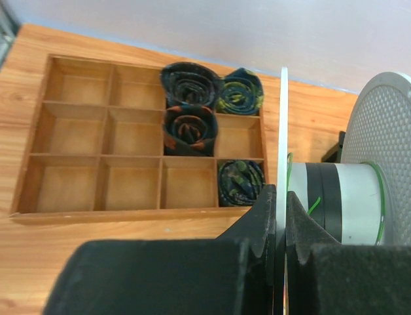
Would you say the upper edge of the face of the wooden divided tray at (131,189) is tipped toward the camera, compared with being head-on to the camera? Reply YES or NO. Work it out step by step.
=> Normal (right, down, forward): [0.09, -0.38, -0.92]
Result: NO
